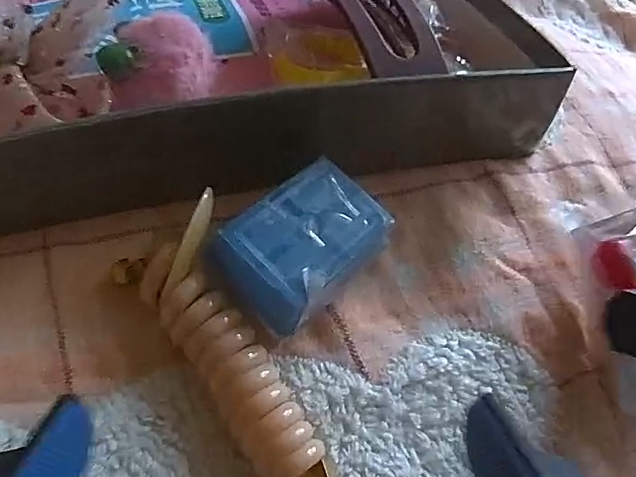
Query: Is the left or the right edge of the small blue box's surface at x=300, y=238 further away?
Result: The right edge
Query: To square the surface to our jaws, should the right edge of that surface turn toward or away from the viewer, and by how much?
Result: Turn it 10° toward the viewer
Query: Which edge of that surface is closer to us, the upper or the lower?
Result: The lower edge
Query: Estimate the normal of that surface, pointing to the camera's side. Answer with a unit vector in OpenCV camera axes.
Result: x=0.27, y=-0.49, z=-0.83
